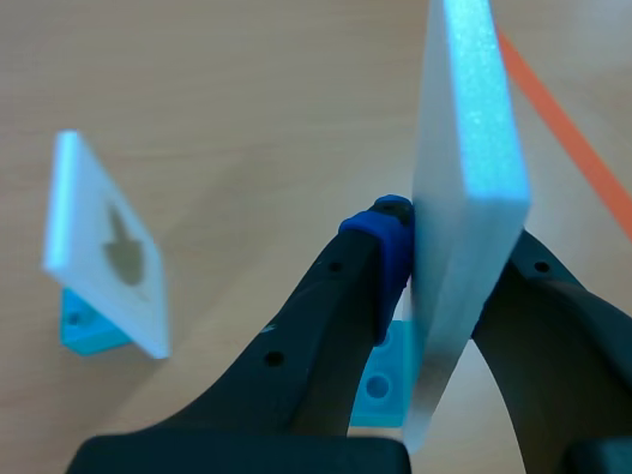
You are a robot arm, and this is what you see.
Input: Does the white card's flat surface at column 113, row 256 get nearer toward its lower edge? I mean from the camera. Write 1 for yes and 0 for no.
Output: 1
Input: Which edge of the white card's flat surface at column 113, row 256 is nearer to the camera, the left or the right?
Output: left
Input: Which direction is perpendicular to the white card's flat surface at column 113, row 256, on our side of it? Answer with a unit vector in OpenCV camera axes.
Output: x=0.97, y=-0.23, z=0.07
